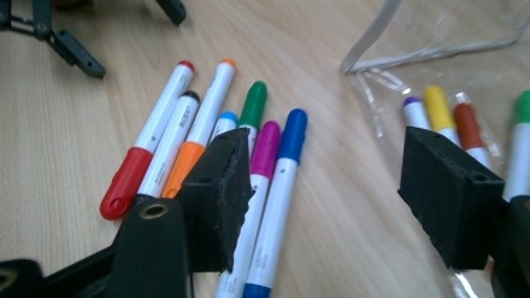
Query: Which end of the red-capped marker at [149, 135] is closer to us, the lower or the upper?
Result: Lower.
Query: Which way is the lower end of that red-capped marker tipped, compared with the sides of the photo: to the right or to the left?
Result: Left.
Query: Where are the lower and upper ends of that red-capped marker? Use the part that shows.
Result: [108, 219] and [187, 60]
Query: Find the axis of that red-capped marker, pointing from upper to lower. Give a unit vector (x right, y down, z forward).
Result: (-0.20, 0.85, -0.49)
